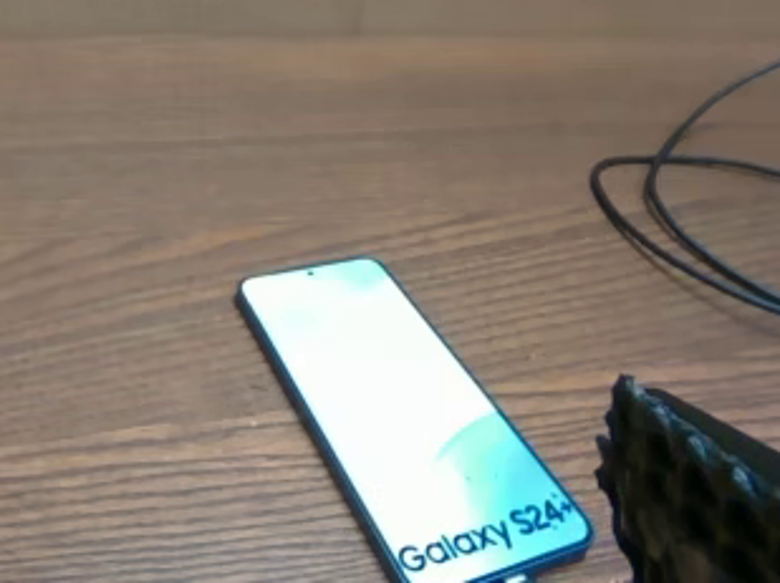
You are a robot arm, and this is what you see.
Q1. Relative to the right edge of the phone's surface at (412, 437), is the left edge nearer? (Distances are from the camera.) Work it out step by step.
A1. Normal (right, down, forward): [0.19, -0.76, -0.63]
Result: yep

